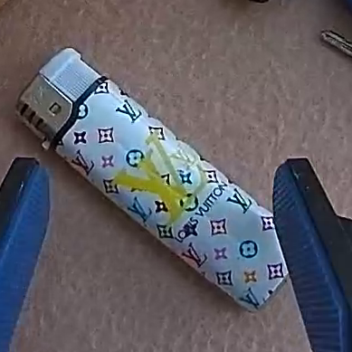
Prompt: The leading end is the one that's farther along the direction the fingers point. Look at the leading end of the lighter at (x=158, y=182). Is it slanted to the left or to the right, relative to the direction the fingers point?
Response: To the left.

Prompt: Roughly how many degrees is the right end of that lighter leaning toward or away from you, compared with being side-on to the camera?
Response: Toward me by 4°.

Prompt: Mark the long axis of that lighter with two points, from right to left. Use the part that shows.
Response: (x=284, y=284) and (x=35, y=74)

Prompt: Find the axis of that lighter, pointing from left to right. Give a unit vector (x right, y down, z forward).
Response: [0.76, 0.65, -0.05]

